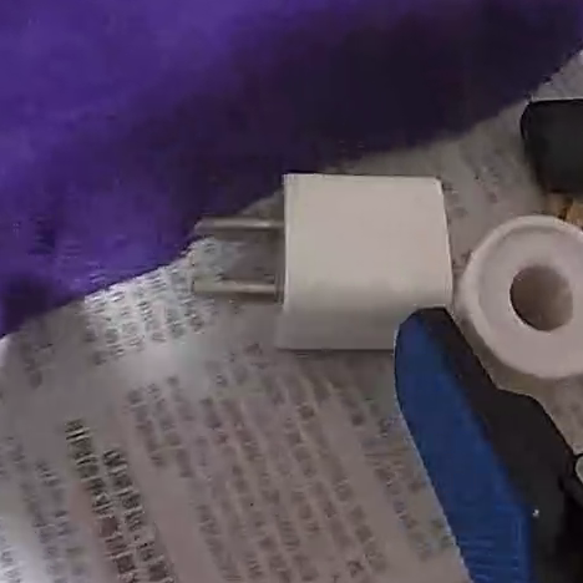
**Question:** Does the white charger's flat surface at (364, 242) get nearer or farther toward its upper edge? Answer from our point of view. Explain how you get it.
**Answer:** Normal (right, down, forward): [0.09, -0.37, -0.93]
Result: Farther

